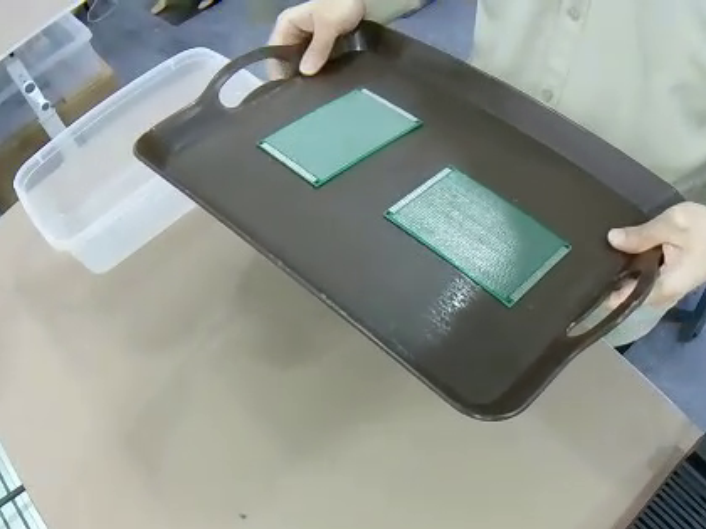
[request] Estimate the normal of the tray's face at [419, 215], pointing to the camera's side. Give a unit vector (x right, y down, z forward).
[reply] [0.00, -0.63, -0.78]
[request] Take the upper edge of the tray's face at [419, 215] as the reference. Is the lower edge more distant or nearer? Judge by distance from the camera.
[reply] Nearer
